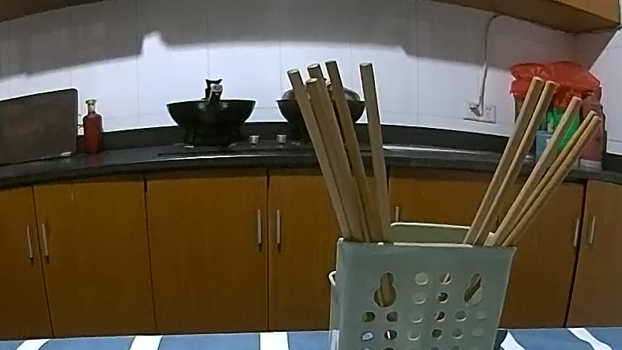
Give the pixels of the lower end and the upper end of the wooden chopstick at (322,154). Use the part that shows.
(348,239) and (293,69)
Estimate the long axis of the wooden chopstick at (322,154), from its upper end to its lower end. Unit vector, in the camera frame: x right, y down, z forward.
[0.28, 0.85, 0.45]
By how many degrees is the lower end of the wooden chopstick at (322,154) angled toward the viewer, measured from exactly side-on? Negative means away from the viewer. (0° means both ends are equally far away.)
-26
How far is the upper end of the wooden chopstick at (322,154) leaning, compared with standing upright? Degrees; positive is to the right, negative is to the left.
-18
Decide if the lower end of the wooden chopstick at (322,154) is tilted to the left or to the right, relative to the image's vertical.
Right
